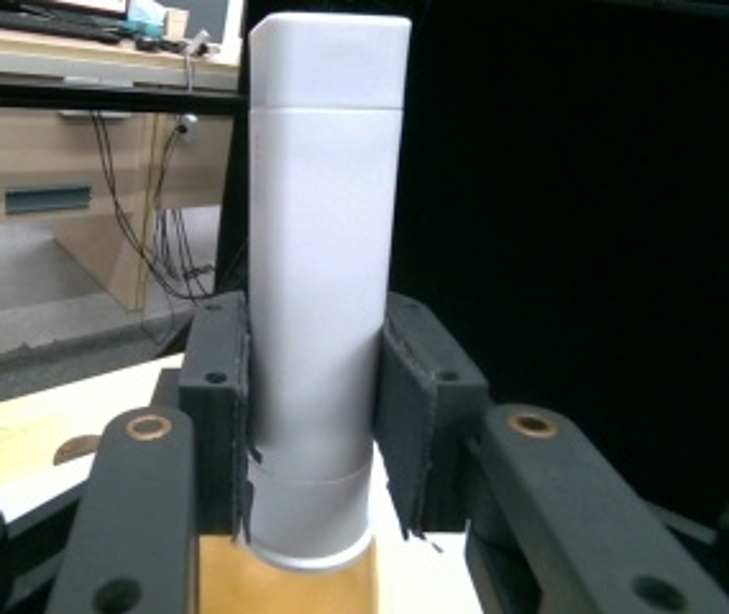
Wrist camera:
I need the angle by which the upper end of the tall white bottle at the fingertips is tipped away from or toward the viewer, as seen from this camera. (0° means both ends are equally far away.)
19 degrees toward.
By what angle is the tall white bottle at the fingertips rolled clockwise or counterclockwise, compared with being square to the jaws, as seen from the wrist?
0 degrees.
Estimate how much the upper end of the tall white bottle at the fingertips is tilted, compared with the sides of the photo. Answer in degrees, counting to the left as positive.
-2
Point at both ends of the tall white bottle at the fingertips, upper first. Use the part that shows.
(331, 12) and (308, 570)
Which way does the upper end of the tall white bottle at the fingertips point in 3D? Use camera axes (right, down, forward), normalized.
x=0.06, y=-0.96, z=-0.27
